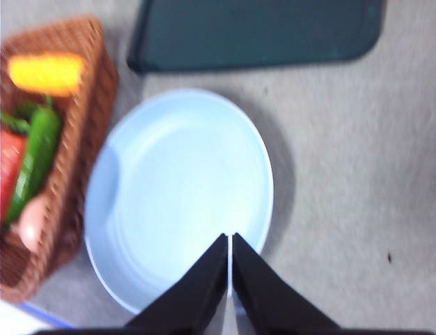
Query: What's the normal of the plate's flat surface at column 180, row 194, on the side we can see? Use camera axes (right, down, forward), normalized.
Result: [-0.46, -0.22, -0.86]
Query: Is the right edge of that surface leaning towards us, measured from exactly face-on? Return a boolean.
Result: true
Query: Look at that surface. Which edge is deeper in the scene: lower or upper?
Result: the upper edge
